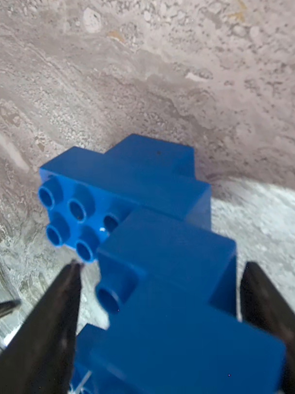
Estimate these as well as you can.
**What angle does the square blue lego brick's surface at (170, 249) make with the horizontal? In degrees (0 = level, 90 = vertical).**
87 degrees

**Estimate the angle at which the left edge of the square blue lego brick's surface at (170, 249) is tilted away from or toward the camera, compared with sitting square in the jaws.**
away by 2 degrees

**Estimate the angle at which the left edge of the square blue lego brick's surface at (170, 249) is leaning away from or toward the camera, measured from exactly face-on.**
away by 1 degree

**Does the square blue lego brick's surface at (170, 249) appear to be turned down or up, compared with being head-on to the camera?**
up

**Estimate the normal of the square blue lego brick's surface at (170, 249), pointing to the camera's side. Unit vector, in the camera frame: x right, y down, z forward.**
x=-0.04, y=-0.78, z=-0.63

